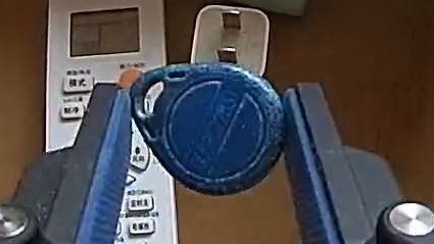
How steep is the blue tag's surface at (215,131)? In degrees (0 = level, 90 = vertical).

12°

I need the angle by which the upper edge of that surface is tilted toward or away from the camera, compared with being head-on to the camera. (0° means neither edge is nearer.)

4° toward the camera

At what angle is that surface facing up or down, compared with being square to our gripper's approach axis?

28° up

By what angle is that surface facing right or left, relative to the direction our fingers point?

11° left

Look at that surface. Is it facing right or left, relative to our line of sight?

left

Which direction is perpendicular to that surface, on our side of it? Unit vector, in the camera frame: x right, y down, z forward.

(-0.15, 0.06, -0.99)

